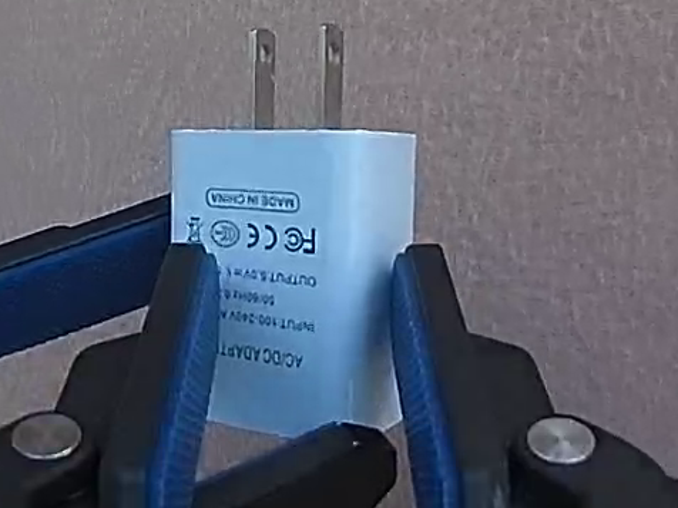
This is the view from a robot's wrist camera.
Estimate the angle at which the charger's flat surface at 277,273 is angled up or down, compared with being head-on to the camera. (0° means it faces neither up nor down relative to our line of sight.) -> down by 6 deg
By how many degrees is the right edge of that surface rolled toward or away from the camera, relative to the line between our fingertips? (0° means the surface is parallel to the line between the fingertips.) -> toward by 29 deg
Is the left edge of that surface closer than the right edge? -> no
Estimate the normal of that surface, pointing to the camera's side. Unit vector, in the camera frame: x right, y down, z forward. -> x=-0.45, y=0.07, z=-0.89
